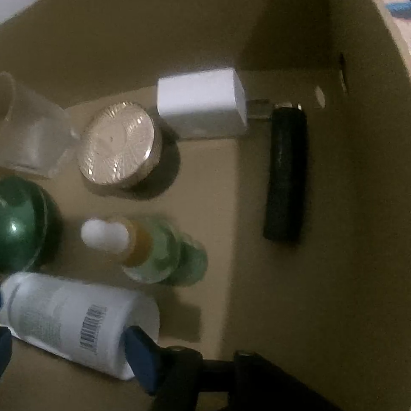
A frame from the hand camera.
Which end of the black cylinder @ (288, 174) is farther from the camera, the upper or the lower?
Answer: Upper.
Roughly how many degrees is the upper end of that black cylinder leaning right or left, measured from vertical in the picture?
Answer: 4° right.
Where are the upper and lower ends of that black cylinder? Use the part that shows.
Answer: (290, 106) and (279, 243)
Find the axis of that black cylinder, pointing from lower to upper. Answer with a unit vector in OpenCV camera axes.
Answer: [0.18, -0.97, 0.16]
